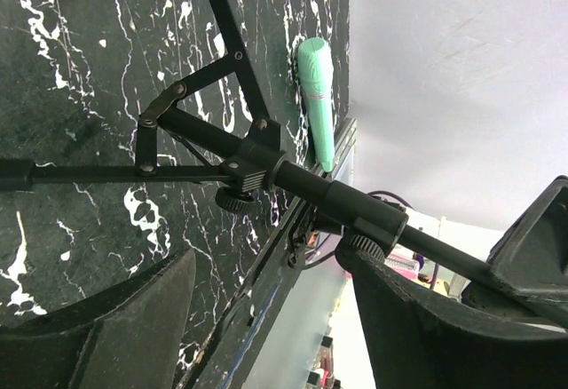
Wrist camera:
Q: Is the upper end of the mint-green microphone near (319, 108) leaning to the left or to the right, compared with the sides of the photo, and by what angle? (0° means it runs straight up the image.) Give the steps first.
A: Ends: upper (311, 38); lower (327, 171)
Result: 7° left.
